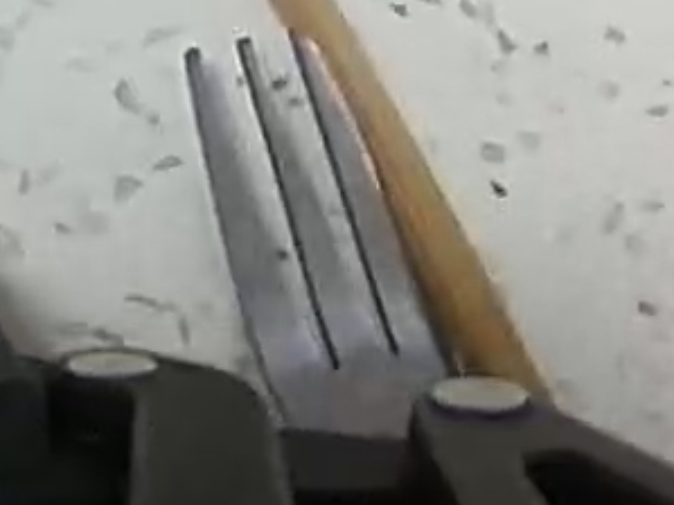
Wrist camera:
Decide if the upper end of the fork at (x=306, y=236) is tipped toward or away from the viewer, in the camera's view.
away
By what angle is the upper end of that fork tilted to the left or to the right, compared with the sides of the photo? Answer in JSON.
{"direction": "left", "degrees": 17}
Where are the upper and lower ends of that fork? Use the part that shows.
(x=240, y=31) and (x=367, y=442)
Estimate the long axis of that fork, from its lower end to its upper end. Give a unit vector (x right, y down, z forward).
(-0.27, -0.82, 0.51)
